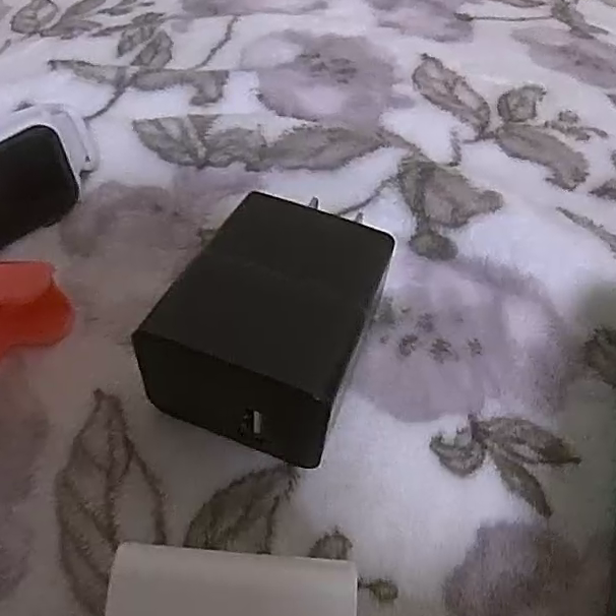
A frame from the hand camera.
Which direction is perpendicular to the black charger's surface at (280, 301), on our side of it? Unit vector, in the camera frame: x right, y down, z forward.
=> (0.10, -0.66, -0.75)
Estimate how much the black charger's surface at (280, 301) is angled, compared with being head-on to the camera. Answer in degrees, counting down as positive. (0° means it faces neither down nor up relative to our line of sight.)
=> -42
